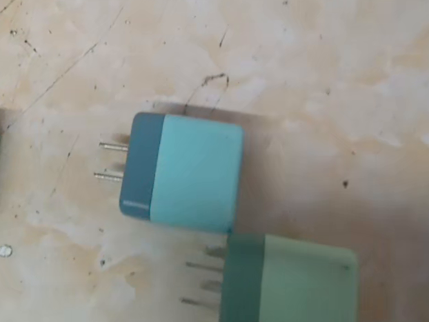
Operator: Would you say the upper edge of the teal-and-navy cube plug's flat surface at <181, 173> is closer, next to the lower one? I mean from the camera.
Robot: No
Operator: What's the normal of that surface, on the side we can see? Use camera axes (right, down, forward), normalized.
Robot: x=-0.02, y=-0.18, z=-0.98
